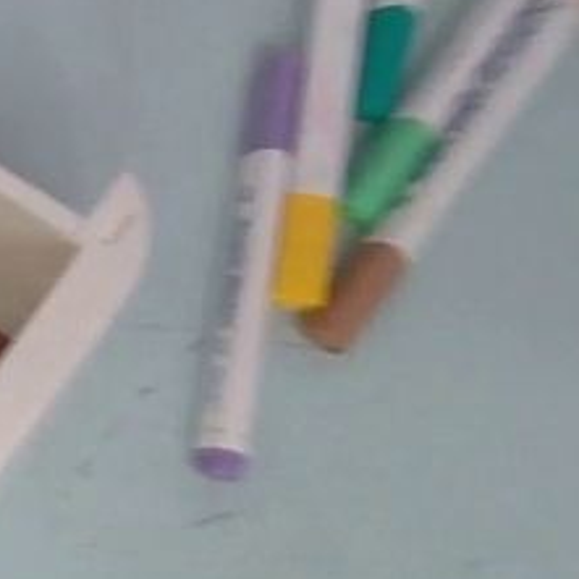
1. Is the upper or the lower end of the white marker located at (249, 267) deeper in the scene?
Upper.
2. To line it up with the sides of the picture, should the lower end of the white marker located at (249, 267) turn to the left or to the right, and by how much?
Turn it 9° right.
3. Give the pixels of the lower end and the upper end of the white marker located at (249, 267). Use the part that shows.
(217, 479) and (282, 48)
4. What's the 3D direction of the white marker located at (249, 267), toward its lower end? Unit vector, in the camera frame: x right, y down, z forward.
[-0.11, 0.95, -0.30]
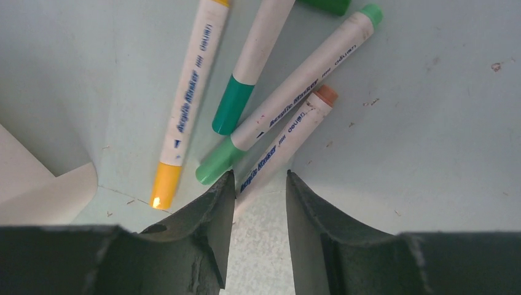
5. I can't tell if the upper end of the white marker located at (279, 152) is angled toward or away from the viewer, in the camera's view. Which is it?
Toward.
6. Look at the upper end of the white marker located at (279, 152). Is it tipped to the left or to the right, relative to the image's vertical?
Right.
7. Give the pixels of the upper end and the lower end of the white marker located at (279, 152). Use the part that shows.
(332, 89) and (227, 214)
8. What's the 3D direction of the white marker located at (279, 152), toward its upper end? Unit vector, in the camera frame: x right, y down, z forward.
[0.58, -0.73, -0.37]
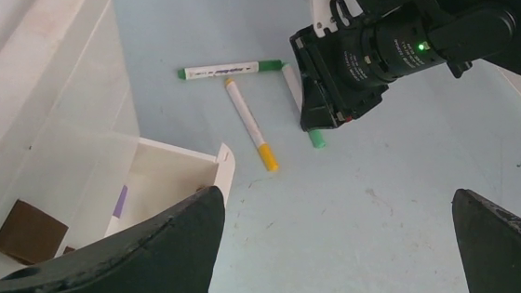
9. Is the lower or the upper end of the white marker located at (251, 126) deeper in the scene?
Upper.
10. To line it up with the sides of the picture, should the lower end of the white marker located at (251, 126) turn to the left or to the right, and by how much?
Turn it 27° left.
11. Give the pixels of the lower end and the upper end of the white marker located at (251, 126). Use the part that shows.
(275, 171) and (227, 79)
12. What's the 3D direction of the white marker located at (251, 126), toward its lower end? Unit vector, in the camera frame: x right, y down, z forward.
[0.42, 0.83, -0.37]
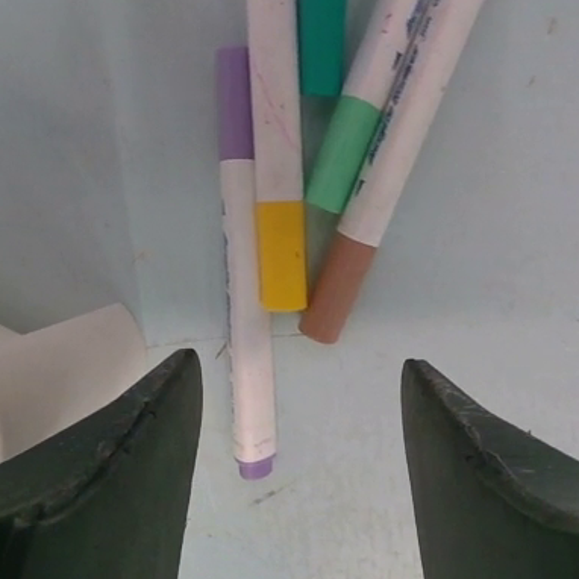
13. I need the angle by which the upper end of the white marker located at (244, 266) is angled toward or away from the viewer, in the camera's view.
8° toward.
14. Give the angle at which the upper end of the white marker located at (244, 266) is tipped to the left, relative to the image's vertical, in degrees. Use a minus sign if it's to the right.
4
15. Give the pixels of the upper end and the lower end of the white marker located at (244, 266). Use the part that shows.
(229, 47) and (258, 479)
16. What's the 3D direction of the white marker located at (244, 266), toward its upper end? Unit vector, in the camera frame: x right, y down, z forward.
[-0.05, -0.99, -0.16]
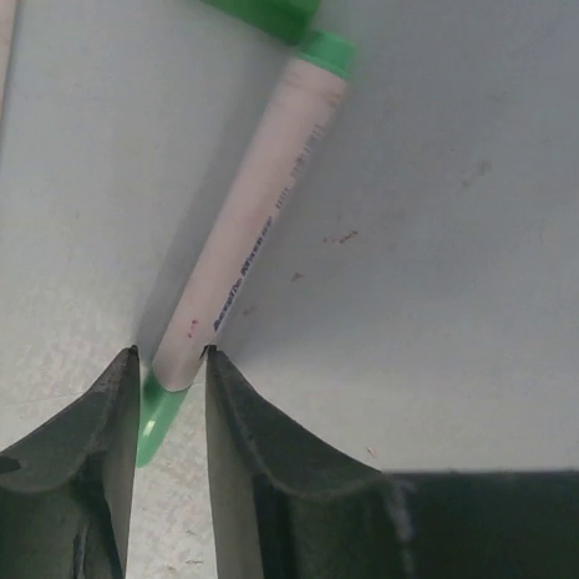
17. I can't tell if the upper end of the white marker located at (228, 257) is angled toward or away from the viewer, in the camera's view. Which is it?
Toward.
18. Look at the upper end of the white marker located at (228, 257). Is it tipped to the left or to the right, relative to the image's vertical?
Right.
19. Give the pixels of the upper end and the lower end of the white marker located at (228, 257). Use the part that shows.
(335, 34) and (129, 460)
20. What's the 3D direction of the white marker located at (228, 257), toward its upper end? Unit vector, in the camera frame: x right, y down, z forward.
[0.45, -0.83, -0.31]
